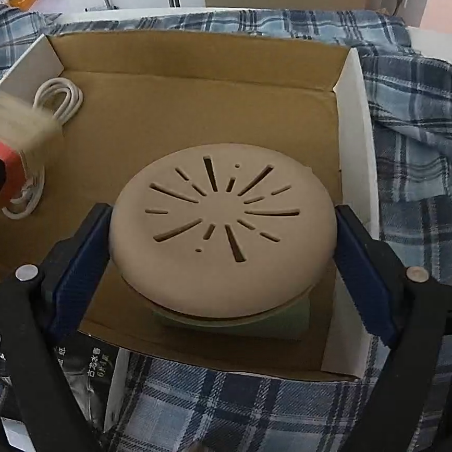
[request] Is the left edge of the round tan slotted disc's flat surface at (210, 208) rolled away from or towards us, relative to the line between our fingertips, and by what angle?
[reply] 2 deg away from us
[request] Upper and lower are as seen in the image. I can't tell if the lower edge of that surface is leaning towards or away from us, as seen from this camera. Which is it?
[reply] Towards us
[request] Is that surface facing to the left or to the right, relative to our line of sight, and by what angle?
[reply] 4 deg to the left
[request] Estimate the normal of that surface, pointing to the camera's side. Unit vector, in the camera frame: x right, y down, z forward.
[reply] (-0.02, -0.65, -0.76)
